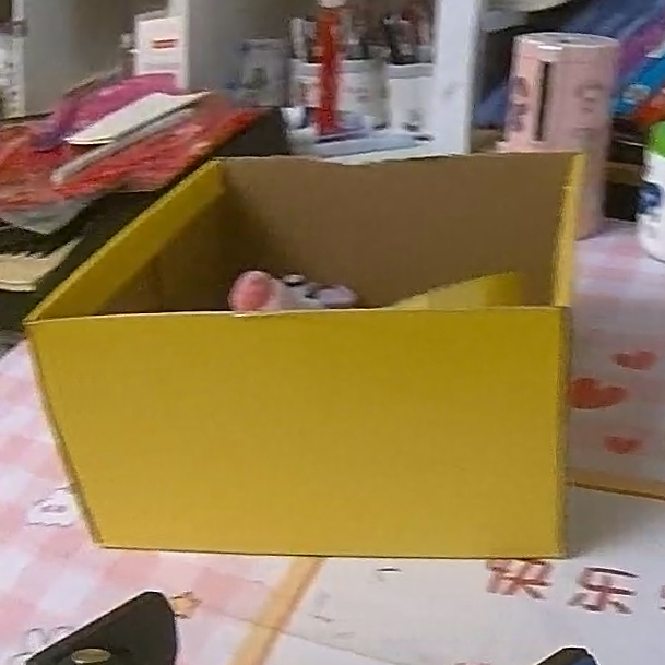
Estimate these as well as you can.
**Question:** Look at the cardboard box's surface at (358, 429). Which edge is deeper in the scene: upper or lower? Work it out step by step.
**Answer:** Normal (right, down, forward): (-0.26, 0.47, -0.84)
Result: lower

